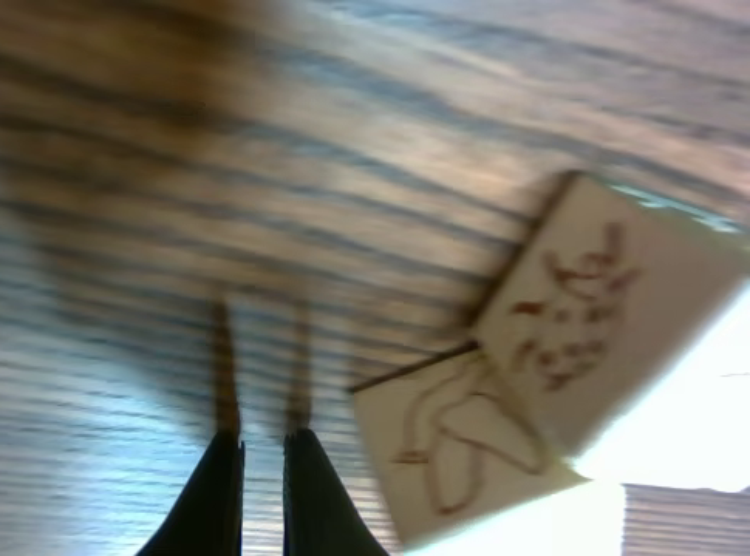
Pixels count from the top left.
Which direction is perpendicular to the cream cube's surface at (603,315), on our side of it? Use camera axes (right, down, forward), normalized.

[-0.83, -0.18, -0.53]

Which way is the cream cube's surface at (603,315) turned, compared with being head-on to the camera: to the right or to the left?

to the left

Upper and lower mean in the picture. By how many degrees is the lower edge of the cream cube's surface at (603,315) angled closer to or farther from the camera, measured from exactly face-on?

10° closer to the camera

